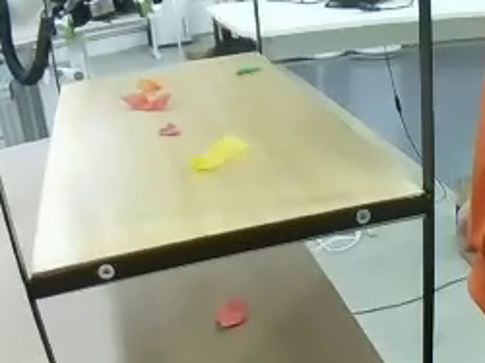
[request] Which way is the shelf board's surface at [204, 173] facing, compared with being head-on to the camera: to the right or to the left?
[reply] left
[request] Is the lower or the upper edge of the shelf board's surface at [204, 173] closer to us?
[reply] lower
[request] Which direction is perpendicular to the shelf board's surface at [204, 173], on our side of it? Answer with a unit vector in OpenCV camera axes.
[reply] [-0.12, -0.92, -0.38]
